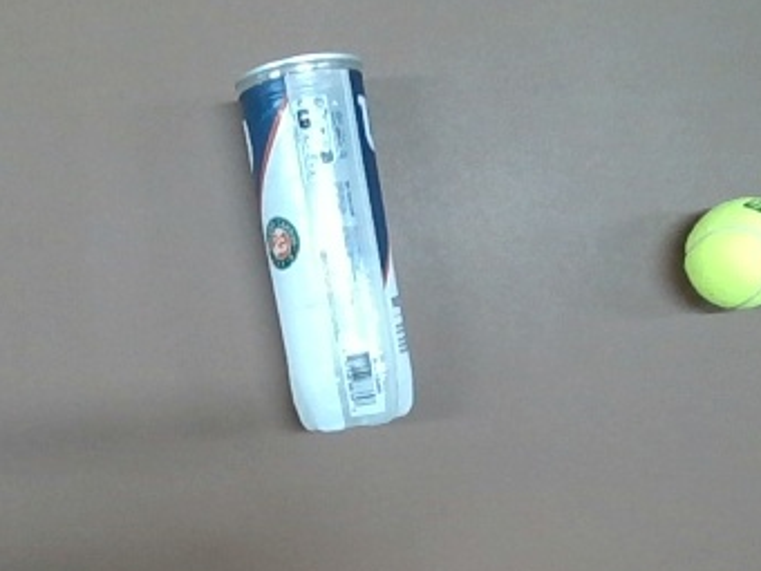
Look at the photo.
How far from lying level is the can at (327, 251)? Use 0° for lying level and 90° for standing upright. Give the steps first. Ends: upper (292, 58); lower (360, 427)
Axis, lower to upper (right, down, forward): (-0.18, -0.98, 0.01)
Up: (0.06, -0.02, -1.00)
Result: 0 deg
